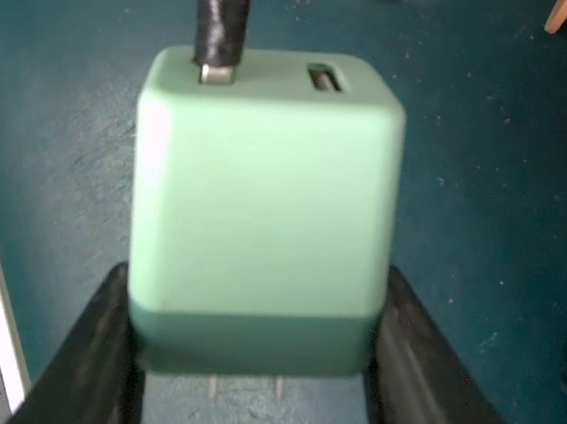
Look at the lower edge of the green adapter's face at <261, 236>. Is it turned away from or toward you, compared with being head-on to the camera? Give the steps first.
Normal (right, down, forward): [0.11, 0.47, -0.87]
Result: Away
